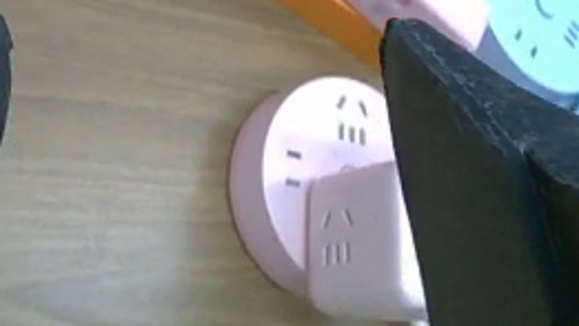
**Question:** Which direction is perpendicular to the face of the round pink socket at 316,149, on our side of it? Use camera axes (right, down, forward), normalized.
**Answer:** (0.58, -0.14, -0.80)

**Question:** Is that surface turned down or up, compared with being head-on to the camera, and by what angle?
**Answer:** up by 12°

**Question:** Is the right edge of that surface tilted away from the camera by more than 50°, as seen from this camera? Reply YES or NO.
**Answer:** NO

